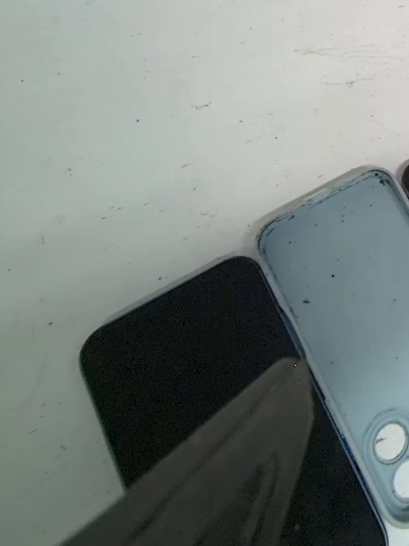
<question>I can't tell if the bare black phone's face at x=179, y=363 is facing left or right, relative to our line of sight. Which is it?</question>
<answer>Left</answer>
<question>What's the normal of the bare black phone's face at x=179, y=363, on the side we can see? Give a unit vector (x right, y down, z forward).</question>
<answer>(-0.23, -0.17, -0.96)</answer>
